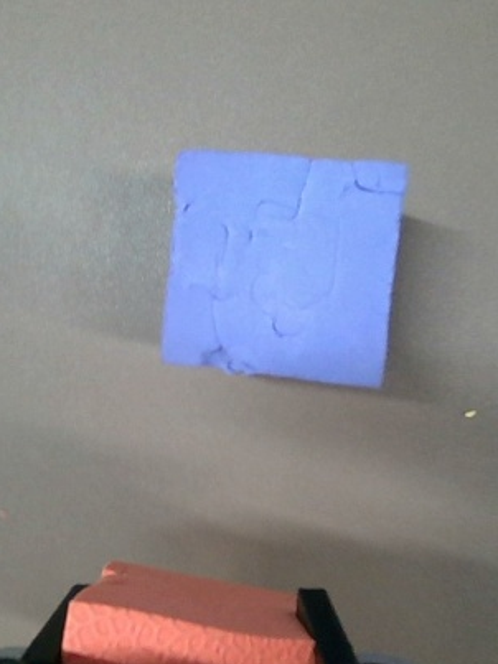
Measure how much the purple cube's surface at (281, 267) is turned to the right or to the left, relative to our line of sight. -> 3 degrees left
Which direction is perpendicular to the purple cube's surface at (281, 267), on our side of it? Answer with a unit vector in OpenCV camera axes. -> (-0.10, 0.04, -0.99)
